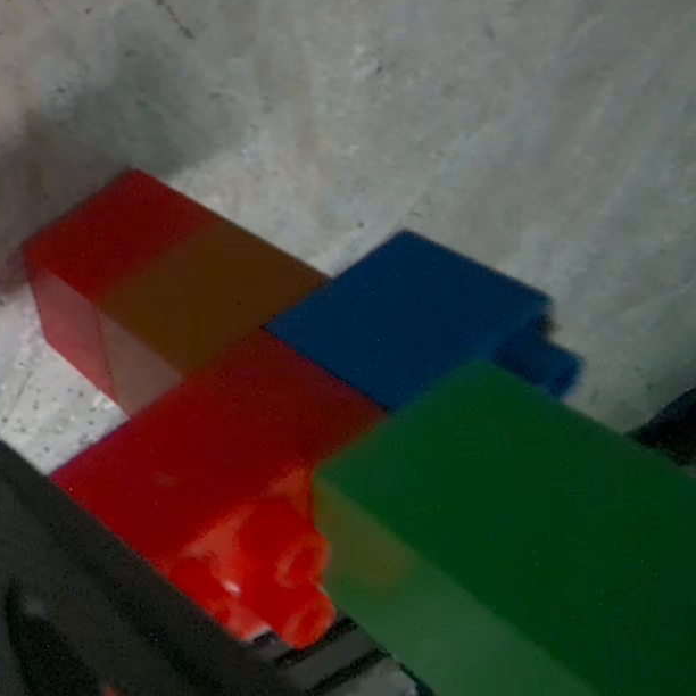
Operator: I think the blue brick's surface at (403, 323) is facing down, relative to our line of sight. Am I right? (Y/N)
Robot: N
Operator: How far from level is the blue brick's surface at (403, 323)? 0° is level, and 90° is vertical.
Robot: 82 degrees.
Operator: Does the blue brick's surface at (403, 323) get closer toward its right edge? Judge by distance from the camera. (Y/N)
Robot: N
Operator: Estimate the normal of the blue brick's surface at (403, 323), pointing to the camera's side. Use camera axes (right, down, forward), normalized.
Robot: (0.16, -0.56, -0.81)
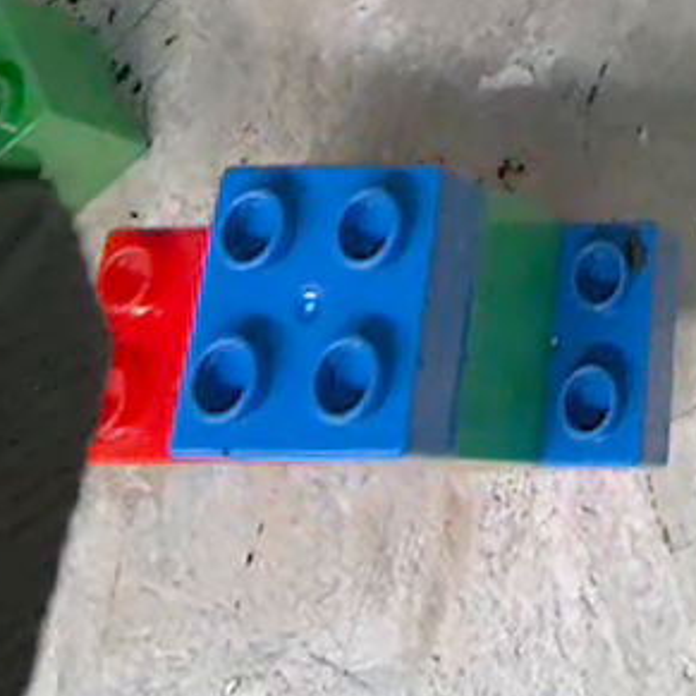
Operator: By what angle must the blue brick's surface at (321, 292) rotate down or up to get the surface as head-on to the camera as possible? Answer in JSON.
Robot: {"turn": "down", "degrees": 3}
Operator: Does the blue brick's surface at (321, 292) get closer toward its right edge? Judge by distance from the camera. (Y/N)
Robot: Y
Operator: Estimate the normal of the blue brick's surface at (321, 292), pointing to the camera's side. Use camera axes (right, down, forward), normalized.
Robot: (-0.21, -0.02, -0.98)
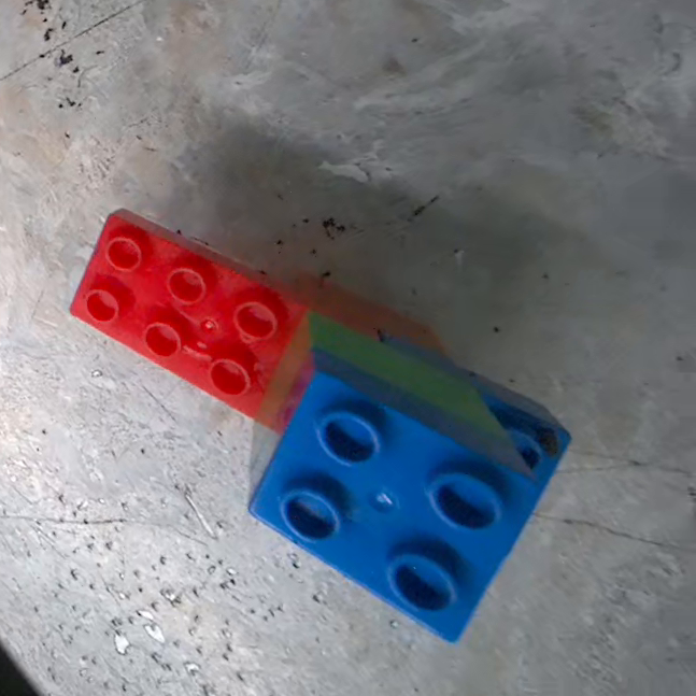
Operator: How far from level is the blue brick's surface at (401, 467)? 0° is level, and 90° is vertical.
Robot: 3 degrees.
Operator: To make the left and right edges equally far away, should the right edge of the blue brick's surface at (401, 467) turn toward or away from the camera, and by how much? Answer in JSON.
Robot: {"turn": "toward", "degrees": 7}
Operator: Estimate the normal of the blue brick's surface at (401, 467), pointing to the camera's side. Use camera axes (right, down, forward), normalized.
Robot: (0.10, 0.15, -0.98)
